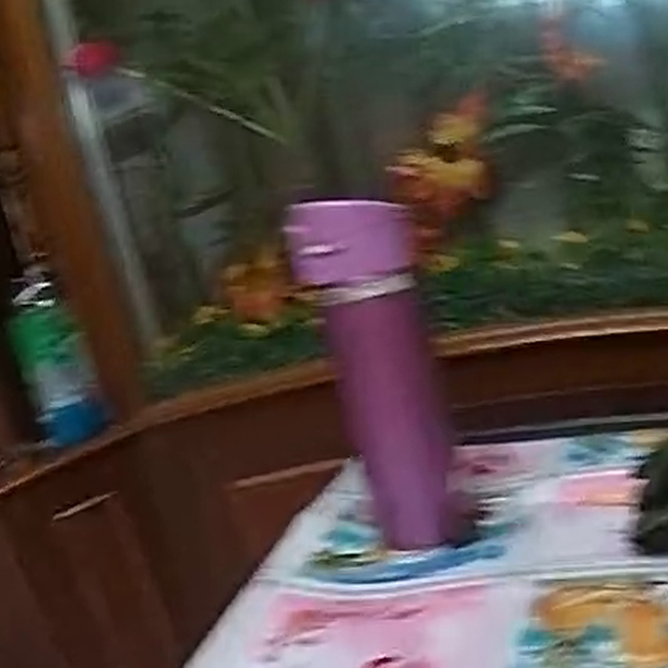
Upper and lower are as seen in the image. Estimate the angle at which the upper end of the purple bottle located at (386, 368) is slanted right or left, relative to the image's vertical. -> Left by 13 degrees.
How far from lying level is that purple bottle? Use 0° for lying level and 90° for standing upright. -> 88 degrees.
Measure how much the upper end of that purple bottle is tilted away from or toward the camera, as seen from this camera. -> Toward the camera by 11 degrees.
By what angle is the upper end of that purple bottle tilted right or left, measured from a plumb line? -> Left by 2 degrees.
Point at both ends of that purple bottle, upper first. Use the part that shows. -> (343, 190) and (429, 549)
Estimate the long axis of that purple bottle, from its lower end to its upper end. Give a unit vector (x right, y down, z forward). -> (-0.25, -0.96, -0.14)
